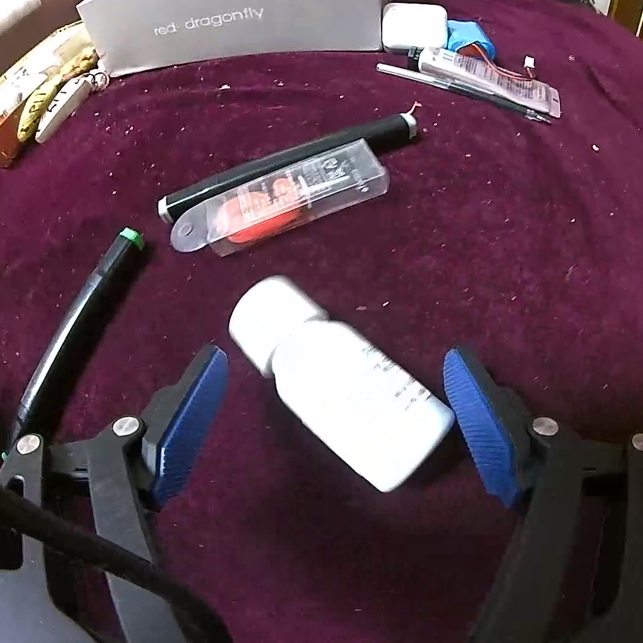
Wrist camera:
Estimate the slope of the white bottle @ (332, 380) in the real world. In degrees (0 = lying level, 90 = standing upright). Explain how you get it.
Ends: right (424, 460); left (244, 294)
Axis, left to right (right, down, forward): x=0.67, y=0.58, z=-0.47
Up: x=-0.14, y=-0.37, z=-0.92
Result: 8°
